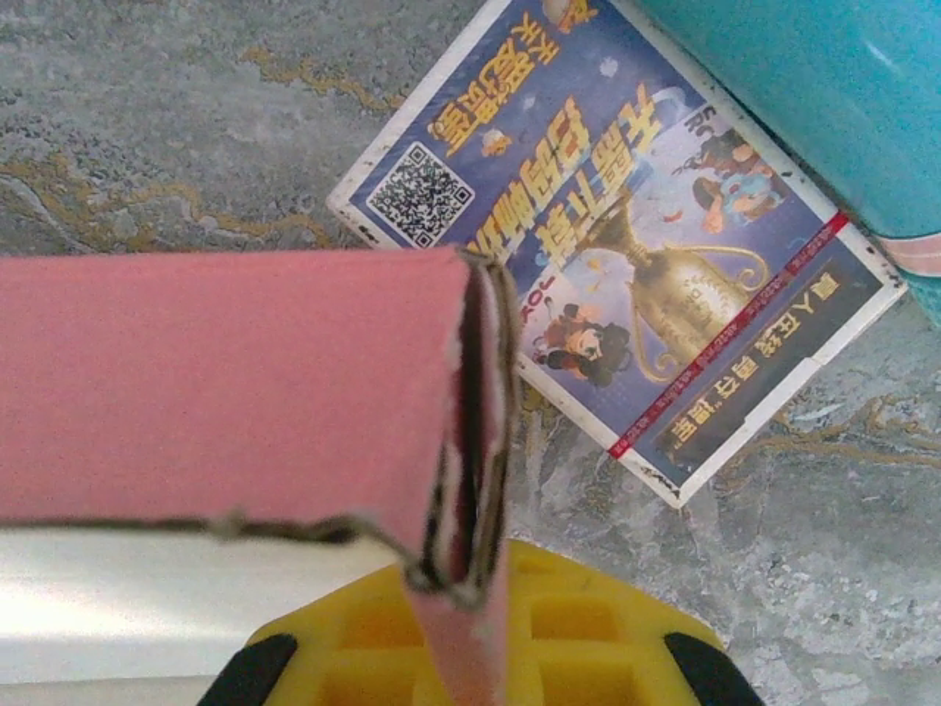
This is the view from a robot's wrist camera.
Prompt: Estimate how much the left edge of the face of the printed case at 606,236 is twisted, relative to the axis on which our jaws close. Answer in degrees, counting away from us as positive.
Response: -1

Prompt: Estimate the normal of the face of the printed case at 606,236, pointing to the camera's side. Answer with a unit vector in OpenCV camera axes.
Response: [0.01, 0.21, -0.98]

